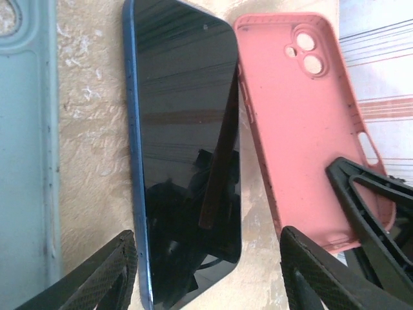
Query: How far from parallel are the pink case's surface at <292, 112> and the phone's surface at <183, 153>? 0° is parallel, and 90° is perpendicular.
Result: 39 degrees
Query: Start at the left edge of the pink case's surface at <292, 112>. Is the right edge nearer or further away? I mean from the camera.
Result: Further away
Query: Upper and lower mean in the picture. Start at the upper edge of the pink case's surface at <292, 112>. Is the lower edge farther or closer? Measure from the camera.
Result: Closer
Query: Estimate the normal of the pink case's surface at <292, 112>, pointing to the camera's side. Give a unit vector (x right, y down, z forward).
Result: [0.19, -0.24, -0.95]
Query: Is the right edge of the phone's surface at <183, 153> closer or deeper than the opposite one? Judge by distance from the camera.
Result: Deeper
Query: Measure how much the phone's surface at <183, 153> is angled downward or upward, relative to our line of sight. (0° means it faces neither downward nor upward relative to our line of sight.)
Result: Down by 2 degrees
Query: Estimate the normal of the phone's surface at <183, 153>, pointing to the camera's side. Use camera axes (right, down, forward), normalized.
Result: [0.73, 0.04, -0.68]
